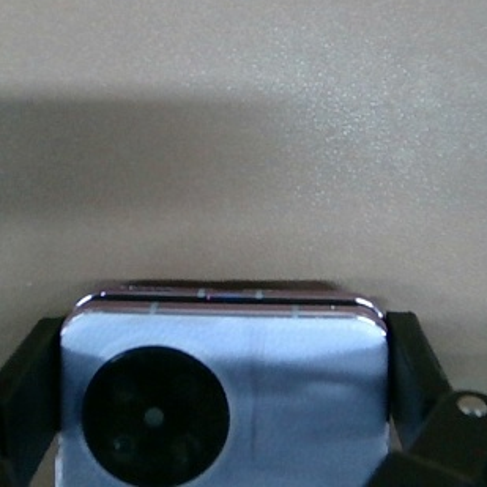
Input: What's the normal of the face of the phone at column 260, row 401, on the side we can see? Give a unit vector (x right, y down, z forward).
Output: x=0.03, y=0.19, z=-0.98
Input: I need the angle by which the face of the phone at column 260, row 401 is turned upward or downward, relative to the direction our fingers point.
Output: up by 8°
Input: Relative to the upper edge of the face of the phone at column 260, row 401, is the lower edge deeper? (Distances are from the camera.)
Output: yes
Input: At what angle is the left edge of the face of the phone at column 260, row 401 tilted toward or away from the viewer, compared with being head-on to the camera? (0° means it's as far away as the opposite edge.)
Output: toward by 4°
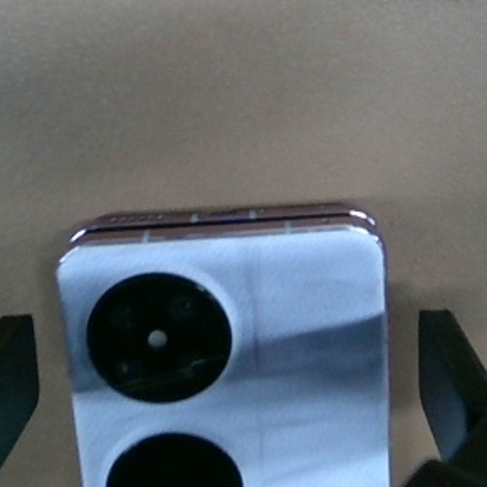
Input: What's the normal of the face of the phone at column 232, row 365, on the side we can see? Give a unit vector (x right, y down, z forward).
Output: x=0.02, y=0.38, z=-0.92
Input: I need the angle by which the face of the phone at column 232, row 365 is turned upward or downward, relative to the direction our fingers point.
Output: down by 2°
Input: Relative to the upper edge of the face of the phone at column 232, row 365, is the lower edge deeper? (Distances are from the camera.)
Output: yes
